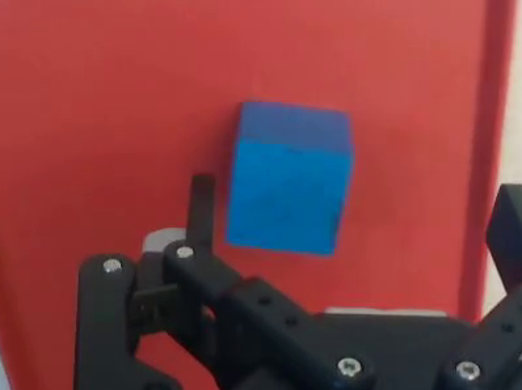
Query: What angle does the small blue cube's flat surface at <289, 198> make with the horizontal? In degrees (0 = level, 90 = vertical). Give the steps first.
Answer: Normal (right, down, forward): x=-0.05, y=0.47, z=-0.88
Up: x=-0.02, y=0.45, z=-0.89
Result: 2 degrees.
